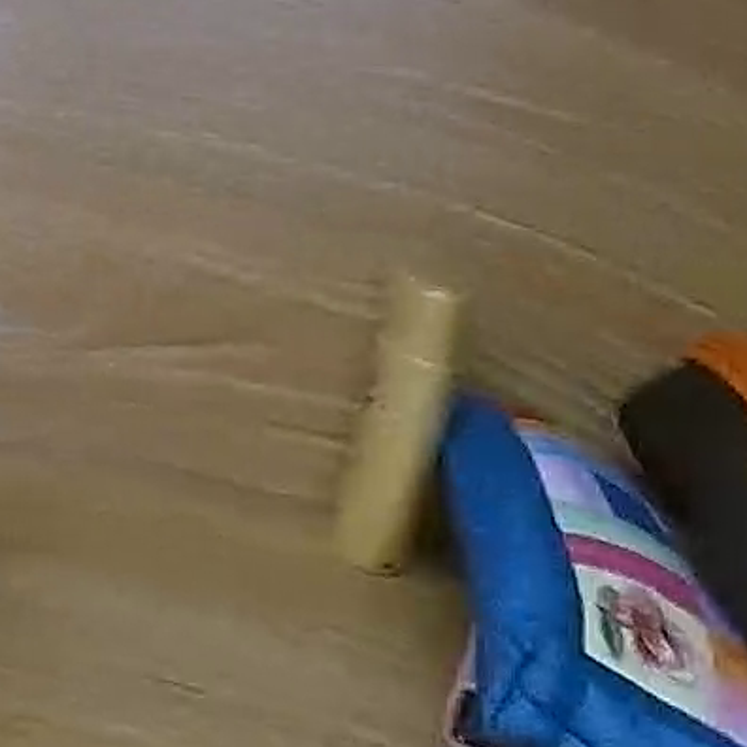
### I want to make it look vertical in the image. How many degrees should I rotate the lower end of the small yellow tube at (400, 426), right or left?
Turn it 13 deg right

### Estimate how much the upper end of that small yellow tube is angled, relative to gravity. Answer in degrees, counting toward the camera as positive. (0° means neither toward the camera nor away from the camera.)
2

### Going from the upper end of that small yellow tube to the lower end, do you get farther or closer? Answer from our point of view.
Farther

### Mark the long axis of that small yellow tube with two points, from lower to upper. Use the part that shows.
(364, 572) and (430, 281)

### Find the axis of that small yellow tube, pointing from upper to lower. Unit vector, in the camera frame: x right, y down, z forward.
(-0.24, 0.94, 0.24)

